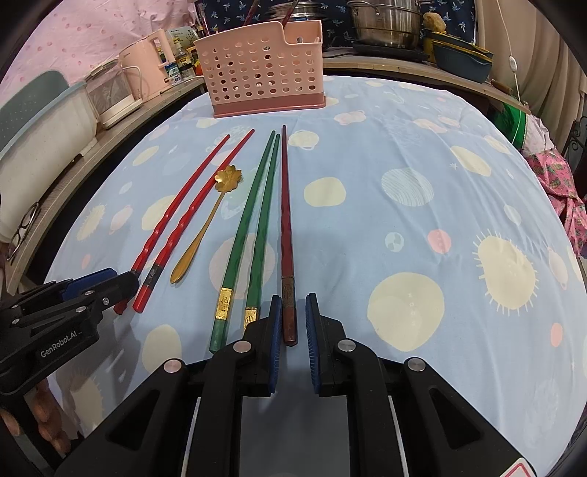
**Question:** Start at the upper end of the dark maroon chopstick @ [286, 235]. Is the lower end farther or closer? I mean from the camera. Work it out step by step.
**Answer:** Ends: lower [290, 346]; upper [283, 125]
Axis, upper to lower (right, down, forward): x=0.04, y=0.79, z=-0.62
Result: closer

